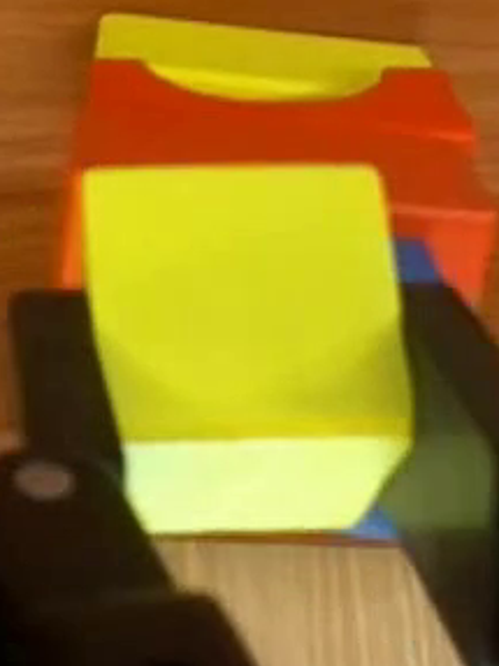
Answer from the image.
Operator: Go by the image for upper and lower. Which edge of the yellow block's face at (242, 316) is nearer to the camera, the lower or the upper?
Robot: the lower edge
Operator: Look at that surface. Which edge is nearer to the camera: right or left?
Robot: the left edge
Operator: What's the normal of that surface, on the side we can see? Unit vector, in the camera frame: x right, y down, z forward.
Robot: [0.13, -0.56, -0.82]
